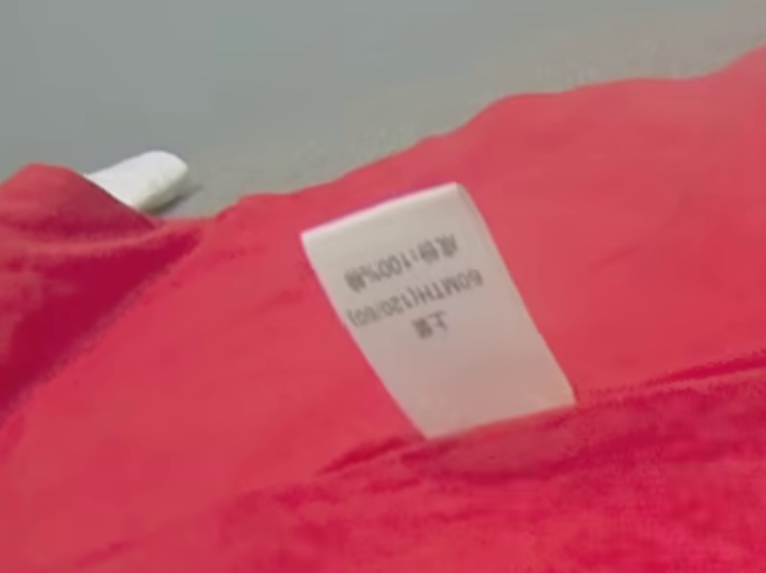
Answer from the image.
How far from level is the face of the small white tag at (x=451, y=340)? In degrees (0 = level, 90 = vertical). 88°.
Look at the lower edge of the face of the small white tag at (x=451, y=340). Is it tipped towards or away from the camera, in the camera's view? Away.
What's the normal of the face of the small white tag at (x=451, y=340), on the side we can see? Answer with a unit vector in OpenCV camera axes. x=-0.12, y=0.52, z=-0.85
